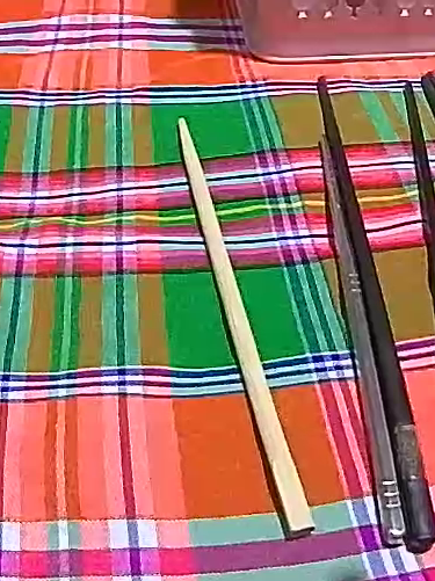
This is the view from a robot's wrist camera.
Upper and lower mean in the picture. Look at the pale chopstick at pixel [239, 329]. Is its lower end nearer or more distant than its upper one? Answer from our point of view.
nearer
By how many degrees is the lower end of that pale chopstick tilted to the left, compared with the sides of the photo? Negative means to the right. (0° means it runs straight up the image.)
-16
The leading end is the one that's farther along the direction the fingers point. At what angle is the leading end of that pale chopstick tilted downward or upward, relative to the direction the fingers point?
up by 13°
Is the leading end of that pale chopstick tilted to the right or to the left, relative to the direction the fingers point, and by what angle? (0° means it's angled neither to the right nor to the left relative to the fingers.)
left by 13°
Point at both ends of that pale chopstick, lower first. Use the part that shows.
[303, 535] and [180, 119]
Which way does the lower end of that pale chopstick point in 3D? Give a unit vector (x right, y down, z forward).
(0.19, 0.71, -0.67)
